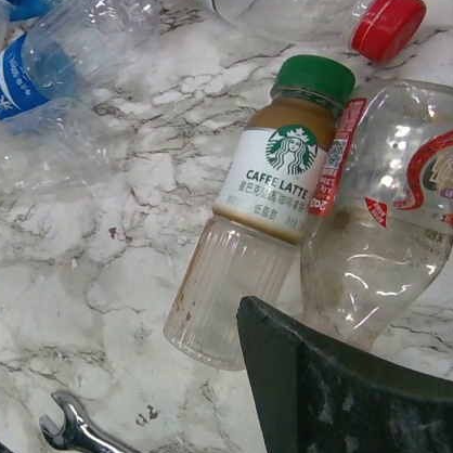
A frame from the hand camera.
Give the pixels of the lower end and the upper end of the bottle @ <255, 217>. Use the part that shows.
<189, 355> and <330, 60>

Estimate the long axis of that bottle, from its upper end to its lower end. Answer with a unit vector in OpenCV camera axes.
x=-0.41, y=0.91, z=-0.01

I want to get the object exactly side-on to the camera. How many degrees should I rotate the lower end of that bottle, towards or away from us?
turn it 4 degrees away from us

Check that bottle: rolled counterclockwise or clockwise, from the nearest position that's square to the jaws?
clockwise

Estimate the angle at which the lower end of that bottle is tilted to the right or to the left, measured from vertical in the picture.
25 degrees to the left

